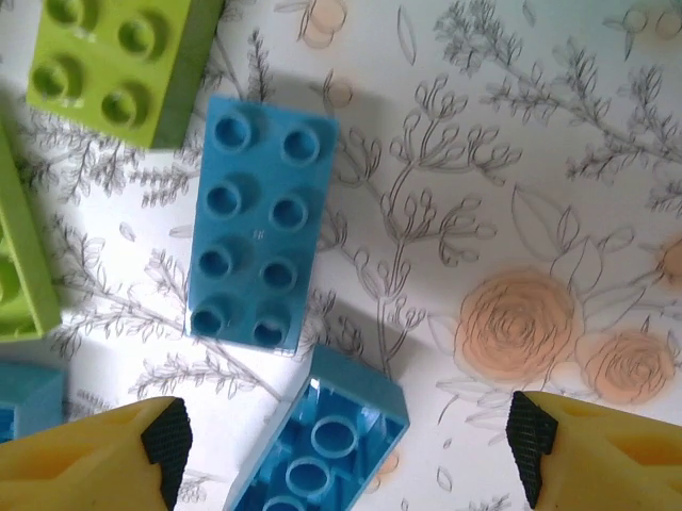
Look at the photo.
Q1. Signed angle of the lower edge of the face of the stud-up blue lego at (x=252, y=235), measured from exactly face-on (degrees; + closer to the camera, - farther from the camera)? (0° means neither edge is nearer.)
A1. -12

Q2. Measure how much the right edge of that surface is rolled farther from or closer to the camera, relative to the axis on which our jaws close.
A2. 0°

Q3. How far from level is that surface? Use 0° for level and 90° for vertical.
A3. 1°

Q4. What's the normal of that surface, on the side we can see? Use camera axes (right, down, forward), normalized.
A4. [0.00, 0.24, -0.97]

